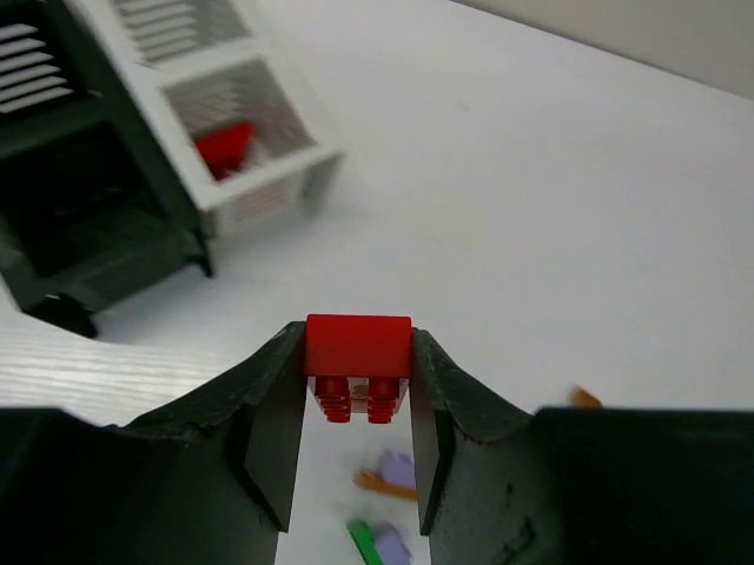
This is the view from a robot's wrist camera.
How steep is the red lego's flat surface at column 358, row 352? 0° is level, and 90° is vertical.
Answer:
18°.
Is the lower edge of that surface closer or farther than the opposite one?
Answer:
Closer.
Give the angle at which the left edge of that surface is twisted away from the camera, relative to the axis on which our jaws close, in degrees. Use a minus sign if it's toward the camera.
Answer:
-2
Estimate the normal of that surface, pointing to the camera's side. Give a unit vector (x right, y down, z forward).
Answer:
[0.03, -0.44, -0.90]
